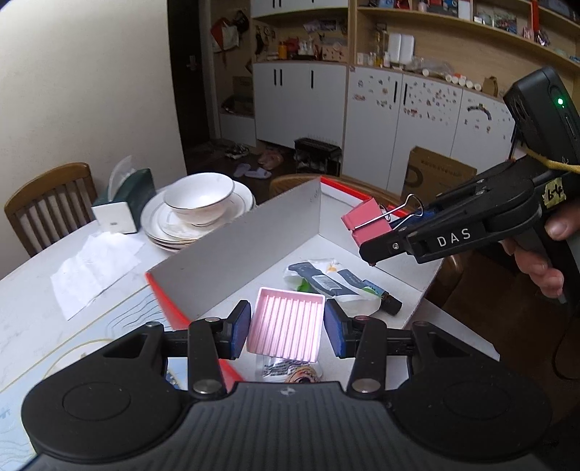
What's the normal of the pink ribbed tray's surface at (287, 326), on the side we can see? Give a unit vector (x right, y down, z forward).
[-0.03, -0.62, -0.79]

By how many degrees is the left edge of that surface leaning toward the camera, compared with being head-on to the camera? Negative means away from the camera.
-2

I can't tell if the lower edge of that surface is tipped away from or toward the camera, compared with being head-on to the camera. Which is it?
toward

